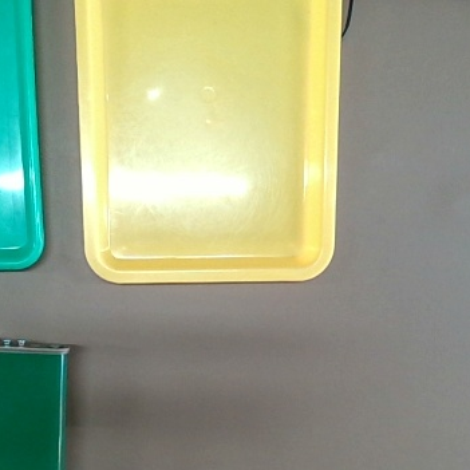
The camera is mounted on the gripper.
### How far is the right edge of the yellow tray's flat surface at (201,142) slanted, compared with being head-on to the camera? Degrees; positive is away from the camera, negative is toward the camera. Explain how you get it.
Normal (right, down, forward): [0.16, 0.00, -0.99]
Result: 6

